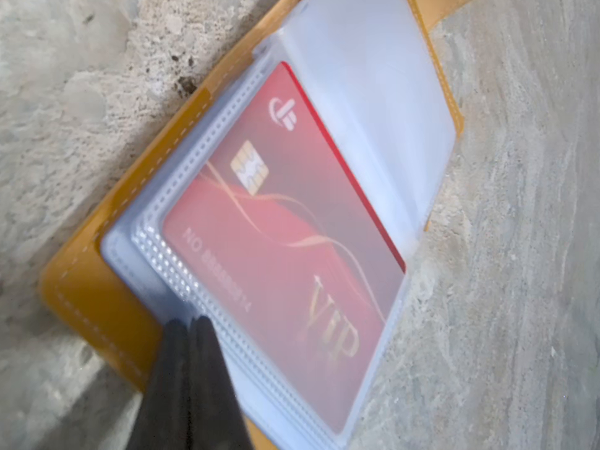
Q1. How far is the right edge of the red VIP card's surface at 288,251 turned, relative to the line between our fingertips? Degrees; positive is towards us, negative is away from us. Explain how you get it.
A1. Normal (right, down, forward): (0.76, 0.13, -0.64)
Line between the fingertips: (0.96, -0.04, 0.27)
Result: -34

